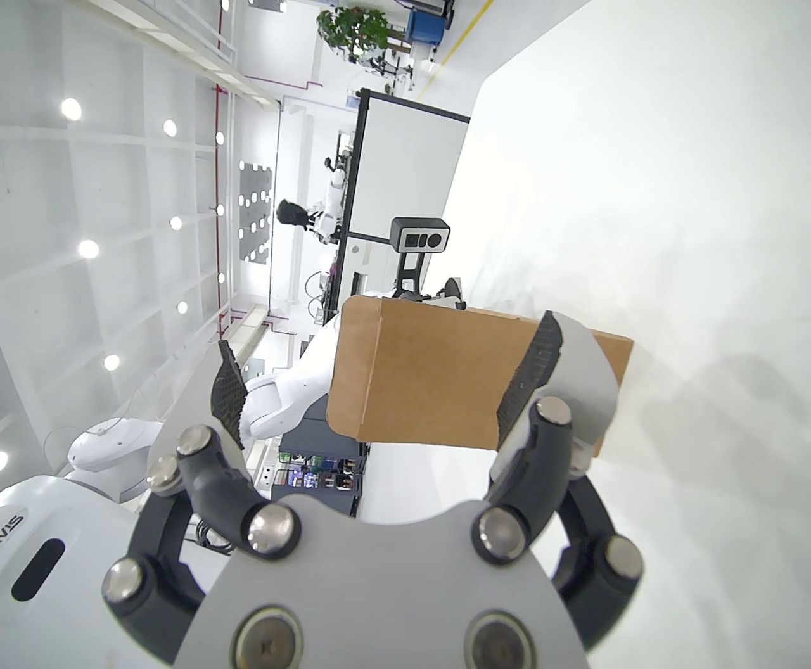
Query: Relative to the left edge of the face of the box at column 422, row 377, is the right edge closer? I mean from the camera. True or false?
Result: False.
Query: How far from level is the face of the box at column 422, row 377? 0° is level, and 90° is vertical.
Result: 89°.
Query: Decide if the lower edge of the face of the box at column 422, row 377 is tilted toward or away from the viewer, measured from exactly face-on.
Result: Away from the viewer.
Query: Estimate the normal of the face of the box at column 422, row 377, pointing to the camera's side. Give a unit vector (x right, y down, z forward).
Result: [0.14, 0.22, -0.97]
